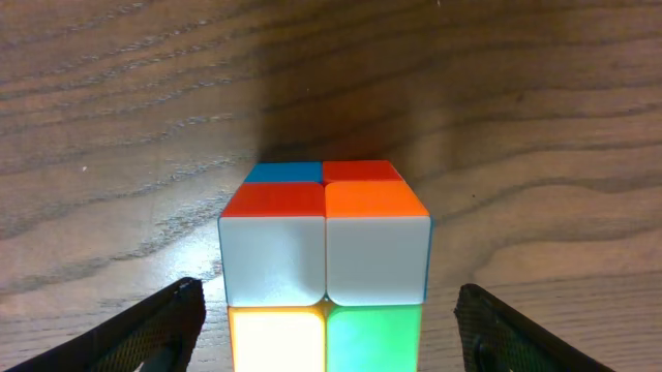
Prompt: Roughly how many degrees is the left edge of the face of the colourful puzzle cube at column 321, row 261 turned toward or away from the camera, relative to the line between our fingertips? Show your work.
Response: Normal (right, down, forward): x=0.05, y=0.27, z=-0.96
Line between the fingertips: x=1.00, y=0.01, z=0.00
Result: 3° toward

